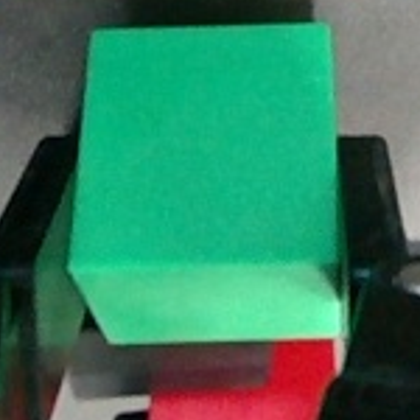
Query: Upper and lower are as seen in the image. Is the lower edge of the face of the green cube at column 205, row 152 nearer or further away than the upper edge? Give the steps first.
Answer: Normal (right, down, forward): [-0.04, -0.41, -0.91]
Result: Nearer
